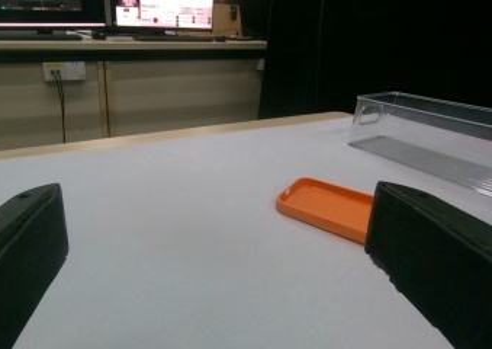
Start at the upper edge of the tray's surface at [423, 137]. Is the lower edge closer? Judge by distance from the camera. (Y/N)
N

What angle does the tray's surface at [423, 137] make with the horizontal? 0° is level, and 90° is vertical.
88°

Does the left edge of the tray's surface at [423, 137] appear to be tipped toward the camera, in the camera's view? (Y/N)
N

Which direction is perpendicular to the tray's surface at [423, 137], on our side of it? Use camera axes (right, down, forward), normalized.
(-0.76, 0.22, -0.61)

